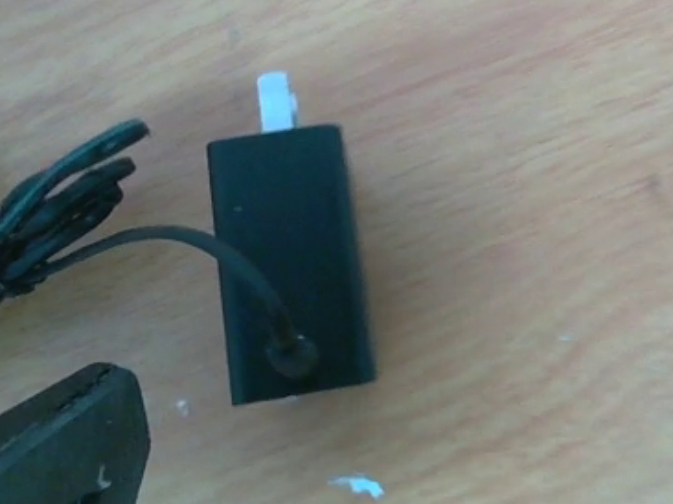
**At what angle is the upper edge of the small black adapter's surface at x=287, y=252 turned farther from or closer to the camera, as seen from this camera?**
Farther by 6°

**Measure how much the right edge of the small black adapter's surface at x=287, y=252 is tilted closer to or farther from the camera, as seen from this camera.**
Closer by 11°

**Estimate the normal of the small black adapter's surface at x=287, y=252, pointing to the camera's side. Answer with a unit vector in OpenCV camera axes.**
(-0.12, -0.09, -0.99)

